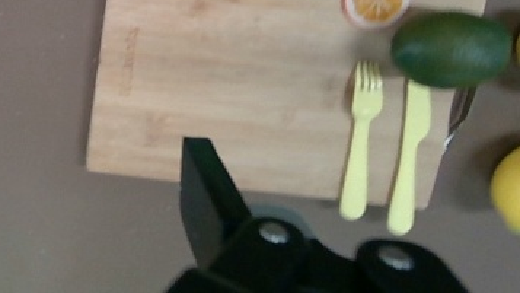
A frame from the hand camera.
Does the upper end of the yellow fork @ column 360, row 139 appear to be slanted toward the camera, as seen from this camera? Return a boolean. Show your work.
Ends: upper column 371, row 62; lower column 349, row 220
Axis, lower to upper (right, down, forward): [0.12, -0.84, -0.53]
Result: True

